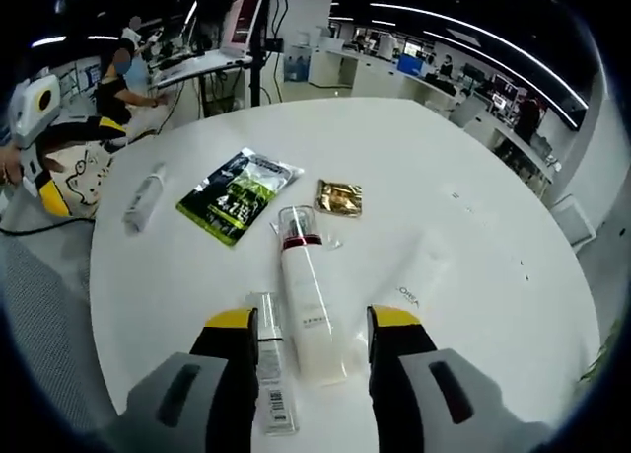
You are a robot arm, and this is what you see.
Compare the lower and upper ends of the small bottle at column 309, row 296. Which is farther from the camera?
the upper end
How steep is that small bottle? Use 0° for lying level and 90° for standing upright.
0 degrees
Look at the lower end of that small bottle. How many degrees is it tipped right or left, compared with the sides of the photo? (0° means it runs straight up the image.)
right by 8 degrees
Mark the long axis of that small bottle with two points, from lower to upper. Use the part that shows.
column 323, row 384 and column 297, row 206
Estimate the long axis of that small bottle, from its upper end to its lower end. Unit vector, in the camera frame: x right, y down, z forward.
(0.15, 0.79, -0.59)
